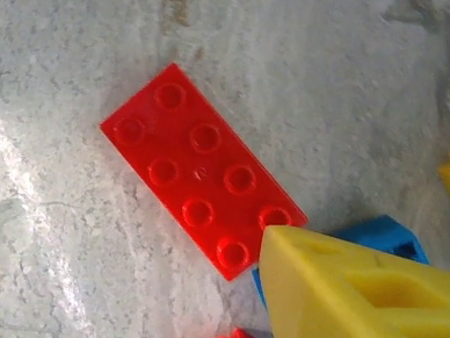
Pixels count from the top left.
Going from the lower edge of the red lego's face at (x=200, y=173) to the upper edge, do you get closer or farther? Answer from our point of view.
Closer.
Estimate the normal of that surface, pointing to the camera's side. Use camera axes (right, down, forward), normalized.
(0.06, 0.19, -0.98)
